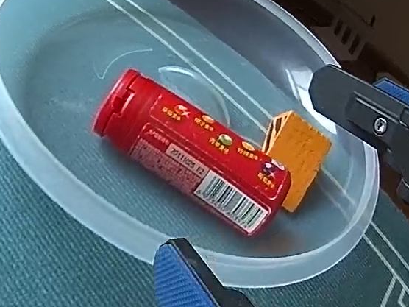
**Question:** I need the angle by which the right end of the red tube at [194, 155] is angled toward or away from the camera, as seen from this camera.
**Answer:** 1 degree away from the camera

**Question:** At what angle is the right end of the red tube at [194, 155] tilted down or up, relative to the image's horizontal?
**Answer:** 35 degrees down

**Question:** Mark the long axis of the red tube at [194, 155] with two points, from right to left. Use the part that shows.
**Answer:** [280, 217] and [105, 96]

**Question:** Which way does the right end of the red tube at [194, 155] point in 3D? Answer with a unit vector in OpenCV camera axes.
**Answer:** (0.83, 0.55, 0.03)

